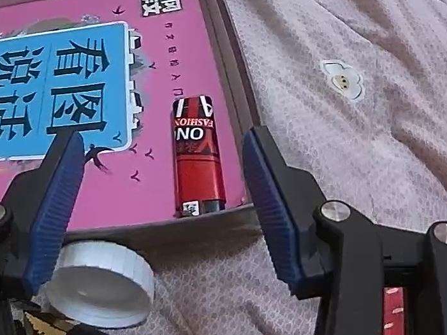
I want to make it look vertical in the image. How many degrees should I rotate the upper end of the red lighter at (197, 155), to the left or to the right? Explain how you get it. Ends: upper (190, 96); lower (203, 215)
Result: Turn it 6° to the right
